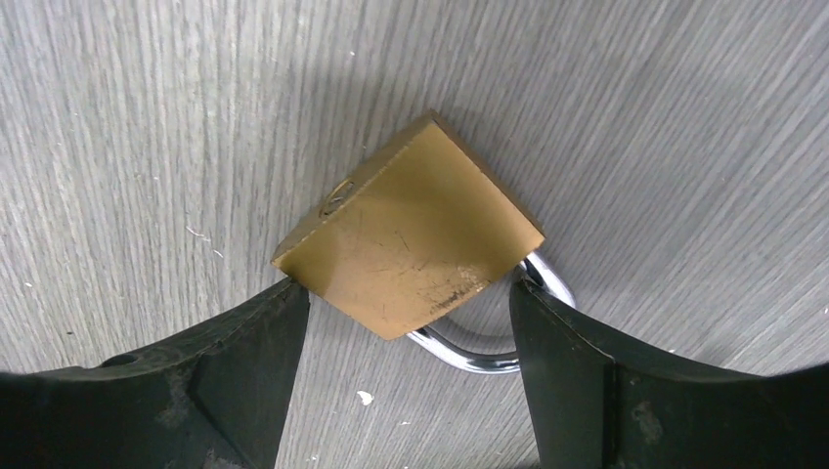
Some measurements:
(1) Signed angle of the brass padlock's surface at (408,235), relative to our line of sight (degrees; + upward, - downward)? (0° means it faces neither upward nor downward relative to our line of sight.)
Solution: -33
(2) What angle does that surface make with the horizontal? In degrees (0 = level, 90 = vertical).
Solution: 3°
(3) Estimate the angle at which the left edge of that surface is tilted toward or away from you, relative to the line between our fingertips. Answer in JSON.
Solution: {"direction": "away", "degrees": 2}
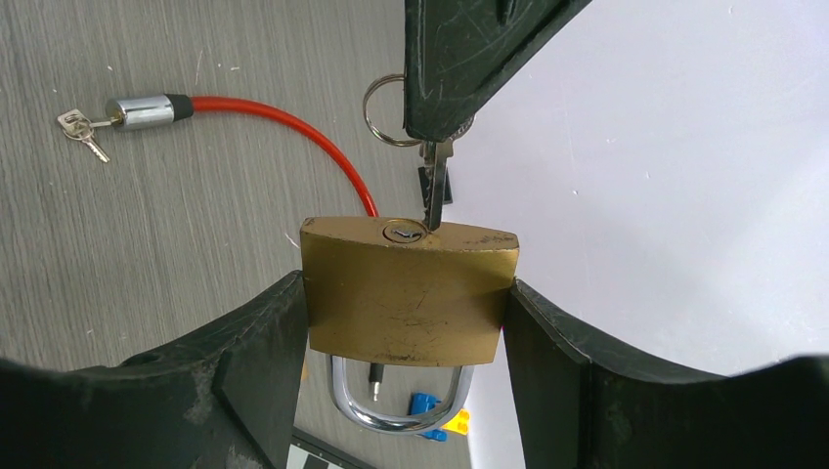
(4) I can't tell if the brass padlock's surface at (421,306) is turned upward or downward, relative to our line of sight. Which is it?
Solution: down
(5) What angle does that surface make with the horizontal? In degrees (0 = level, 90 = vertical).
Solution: 60°
